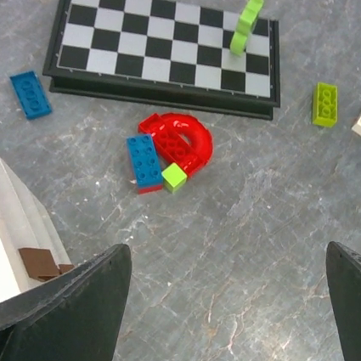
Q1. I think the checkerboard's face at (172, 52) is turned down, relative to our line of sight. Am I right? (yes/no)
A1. No.

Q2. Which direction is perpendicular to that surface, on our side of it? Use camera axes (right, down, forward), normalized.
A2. [0.07, -0.36, -0.93]

